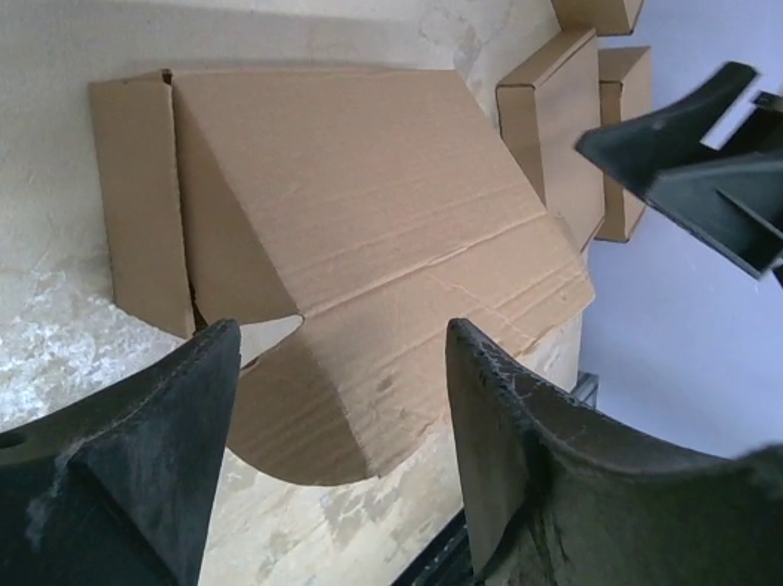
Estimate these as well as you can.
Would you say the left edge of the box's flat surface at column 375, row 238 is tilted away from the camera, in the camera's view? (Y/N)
N
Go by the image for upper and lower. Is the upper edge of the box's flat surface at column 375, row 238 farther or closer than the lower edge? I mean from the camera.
Farther.
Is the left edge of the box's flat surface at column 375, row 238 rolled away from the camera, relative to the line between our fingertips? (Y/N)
N
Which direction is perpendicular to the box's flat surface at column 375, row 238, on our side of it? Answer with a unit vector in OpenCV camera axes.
[0.59, -0.43, -0.68]
